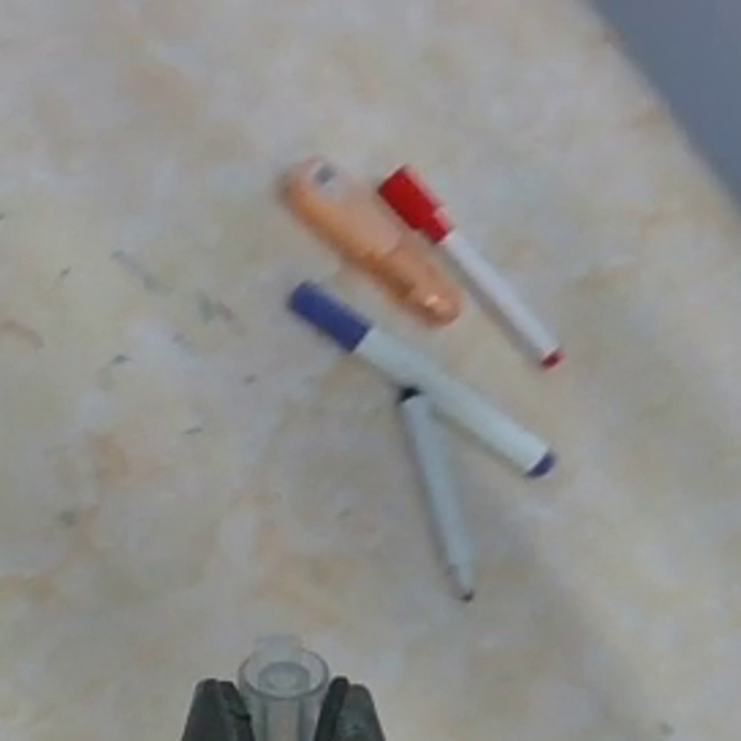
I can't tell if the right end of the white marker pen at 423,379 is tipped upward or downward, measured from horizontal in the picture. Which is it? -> Downward
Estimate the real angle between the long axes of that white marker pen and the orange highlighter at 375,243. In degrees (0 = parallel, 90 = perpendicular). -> 9 degrees
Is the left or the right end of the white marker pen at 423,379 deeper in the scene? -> The right end
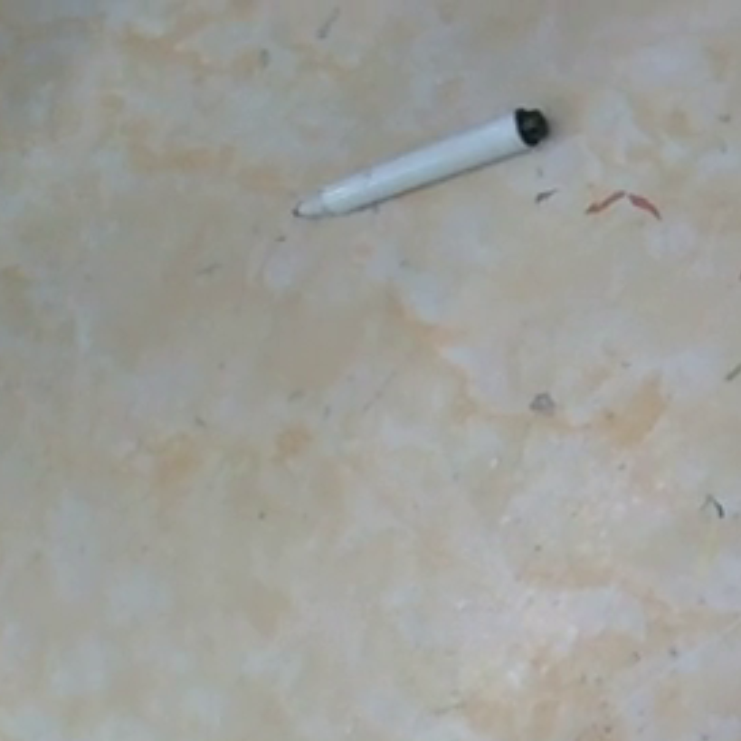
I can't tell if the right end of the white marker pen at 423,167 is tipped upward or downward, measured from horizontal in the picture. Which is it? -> Upward
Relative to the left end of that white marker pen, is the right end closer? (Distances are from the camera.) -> Yes
